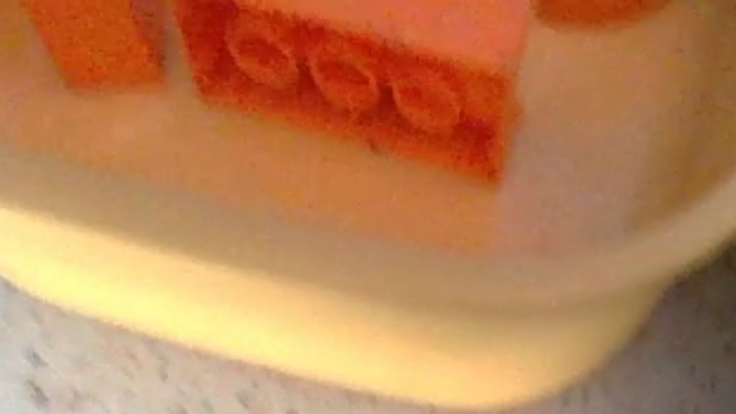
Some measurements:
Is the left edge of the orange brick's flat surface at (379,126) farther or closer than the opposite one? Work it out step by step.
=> Normal (right, down, forward): x=-0.32, y=0.75, z=-0.58
Result: farther
